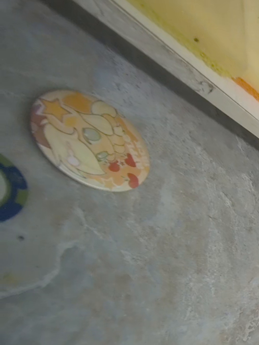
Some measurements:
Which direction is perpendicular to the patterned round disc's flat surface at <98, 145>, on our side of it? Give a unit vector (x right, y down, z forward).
x=0.51, y=-0.29, z=-0.81
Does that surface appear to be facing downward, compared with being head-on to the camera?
no
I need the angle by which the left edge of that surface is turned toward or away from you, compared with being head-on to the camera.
30° toward me
